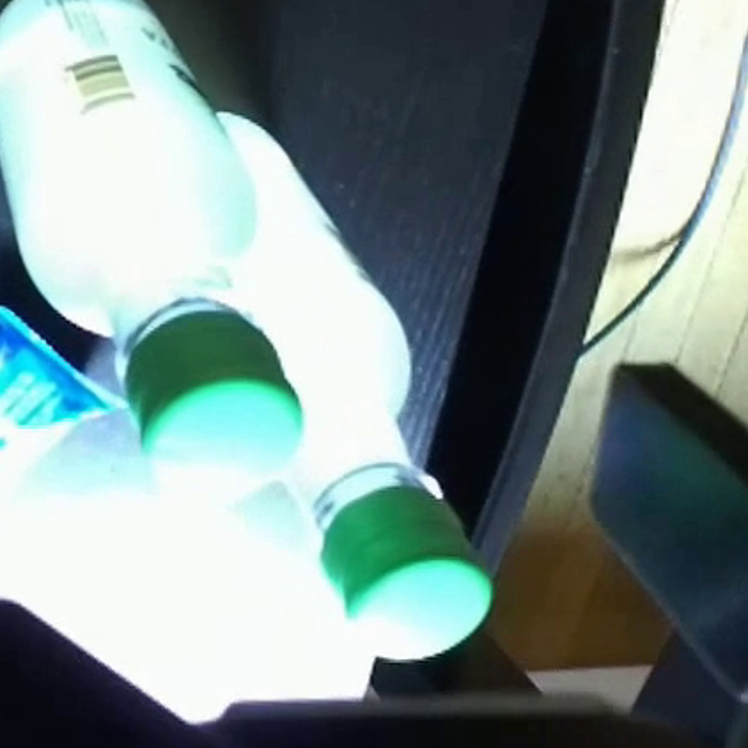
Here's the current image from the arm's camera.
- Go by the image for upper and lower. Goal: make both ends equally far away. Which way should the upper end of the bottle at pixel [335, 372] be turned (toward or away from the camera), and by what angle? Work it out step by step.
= Ends: upper [251, 105]; lower [424, 658]
Axis, lower to upper (right, down, forward): (-0.22, -0.67, 0.71)
Result: turn it 49° toward the camera
